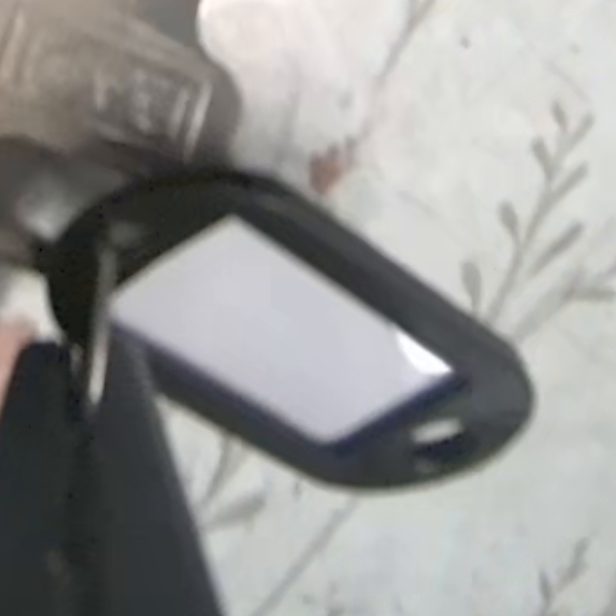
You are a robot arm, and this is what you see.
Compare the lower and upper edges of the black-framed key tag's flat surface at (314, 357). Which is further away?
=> Lower.
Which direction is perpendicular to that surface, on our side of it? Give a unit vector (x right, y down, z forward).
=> [0.18, 0.83, -0.53]
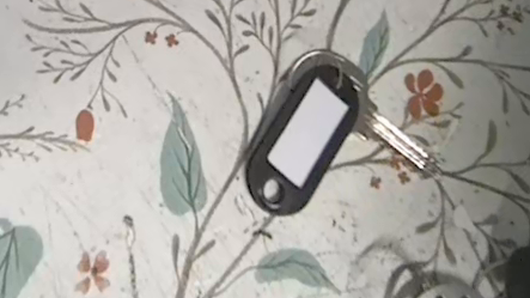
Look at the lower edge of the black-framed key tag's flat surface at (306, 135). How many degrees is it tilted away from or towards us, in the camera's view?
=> Towards by 3 degrees.
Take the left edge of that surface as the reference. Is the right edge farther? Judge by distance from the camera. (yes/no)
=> Yes.
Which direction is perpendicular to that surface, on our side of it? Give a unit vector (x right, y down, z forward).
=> [0.44, -0.03, -0.90]
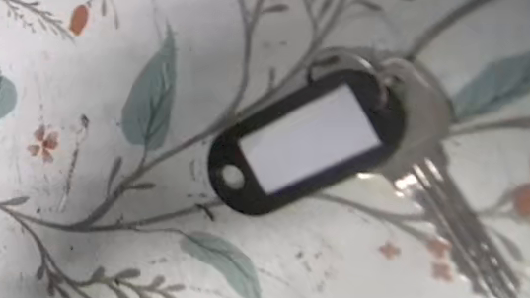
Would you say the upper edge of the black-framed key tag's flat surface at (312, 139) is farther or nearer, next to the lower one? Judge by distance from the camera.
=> Nearer.
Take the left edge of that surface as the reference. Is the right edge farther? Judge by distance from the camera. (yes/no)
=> No.
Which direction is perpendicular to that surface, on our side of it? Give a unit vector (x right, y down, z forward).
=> [-0.31, 0.20, -0.93]
